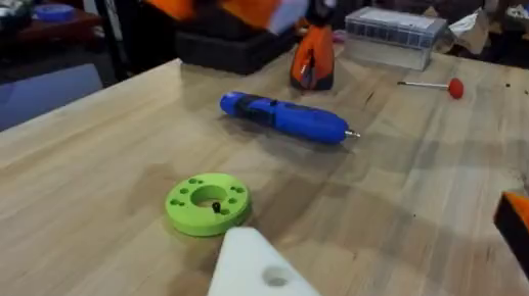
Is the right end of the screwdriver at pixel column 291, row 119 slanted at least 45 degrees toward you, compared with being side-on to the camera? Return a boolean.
False

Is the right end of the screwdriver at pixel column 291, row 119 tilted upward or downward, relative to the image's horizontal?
Downward.

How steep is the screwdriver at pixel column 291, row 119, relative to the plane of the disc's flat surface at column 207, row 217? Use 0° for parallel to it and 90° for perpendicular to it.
1 degree.

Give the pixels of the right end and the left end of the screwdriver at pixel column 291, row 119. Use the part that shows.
column 359, row 136 and column 220, row 100

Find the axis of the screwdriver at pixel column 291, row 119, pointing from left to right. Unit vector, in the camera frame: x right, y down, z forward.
(0.84, 0.25, -0.49)

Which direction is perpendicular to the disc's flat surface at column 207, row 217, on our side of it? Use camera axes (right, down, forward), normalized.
(-0.04, -0.84, -0.55)

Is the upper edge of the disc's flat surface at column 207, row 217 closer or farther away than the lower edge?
Farther away.

